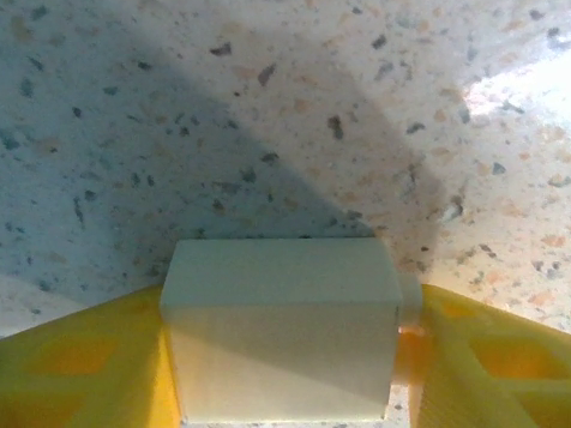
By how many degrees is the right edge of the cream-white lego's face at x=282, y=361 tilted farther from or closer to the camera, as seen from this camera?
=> farther by 1°
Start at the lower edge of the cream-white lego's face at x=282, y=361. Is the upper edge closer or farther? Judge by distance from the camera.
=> closer
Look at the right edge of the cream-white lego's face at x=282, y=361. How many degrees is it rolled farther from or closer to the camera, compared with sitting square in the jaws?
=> farther by 2°
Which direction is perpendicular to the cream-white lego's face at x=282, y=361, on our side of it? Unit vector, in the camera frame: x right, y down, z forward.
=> [0.01, 0.53, -0.85]
